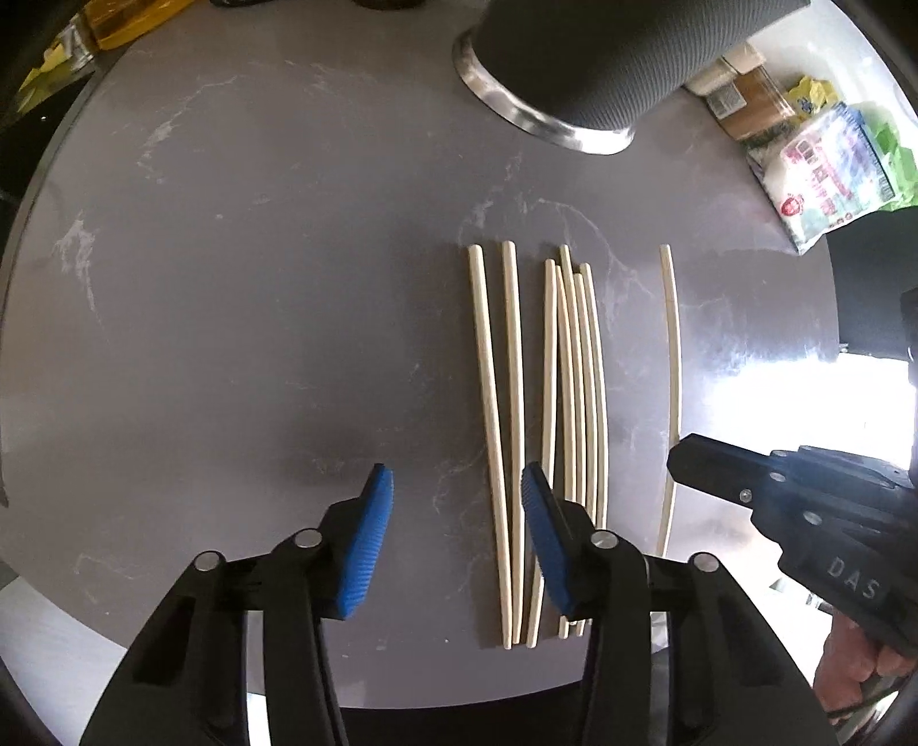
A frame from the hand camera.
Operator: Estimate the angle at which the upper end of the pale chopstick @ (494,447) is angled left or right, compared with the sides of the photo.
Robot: 5° left.
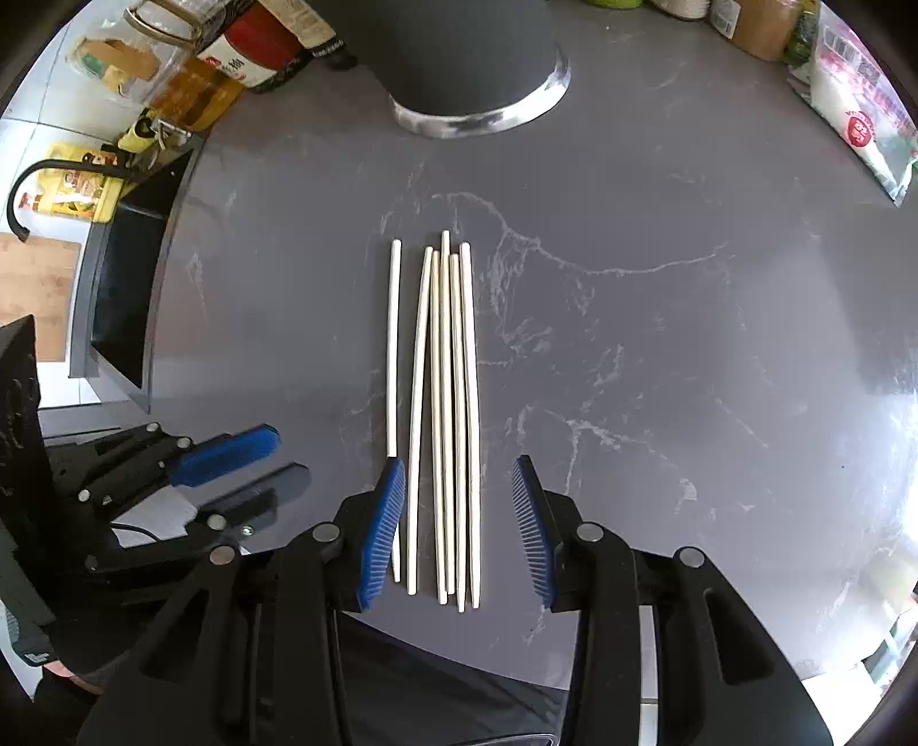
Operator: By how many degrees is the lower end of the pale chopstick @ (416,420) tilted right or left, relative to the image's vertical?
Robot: 3° left.
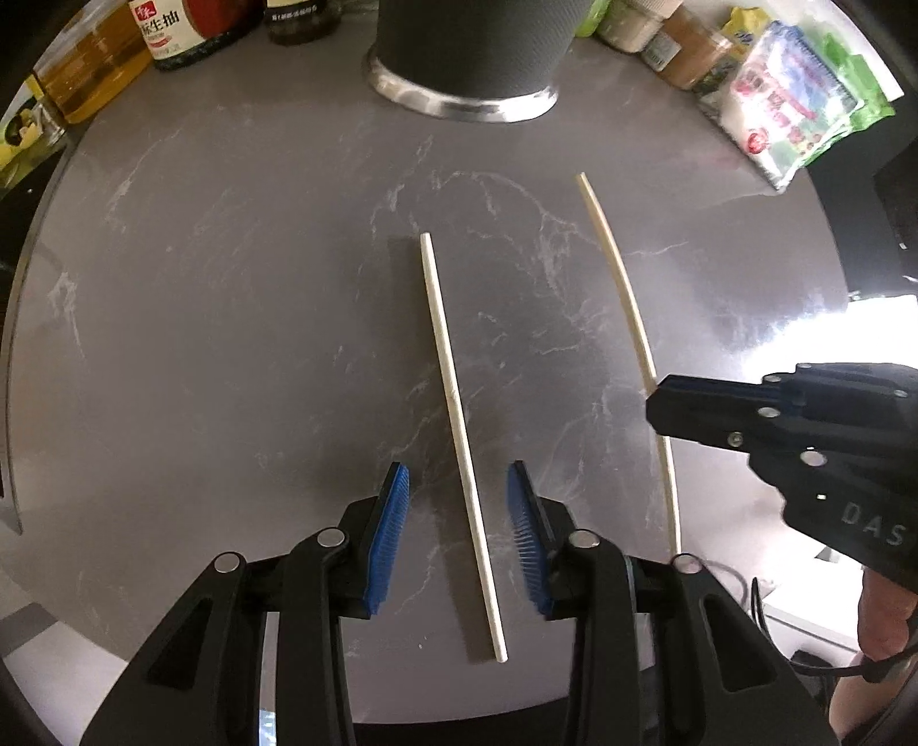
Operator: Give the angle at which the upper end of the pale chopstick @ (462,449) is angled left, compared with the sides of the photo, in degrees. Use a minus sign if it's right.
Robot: 10
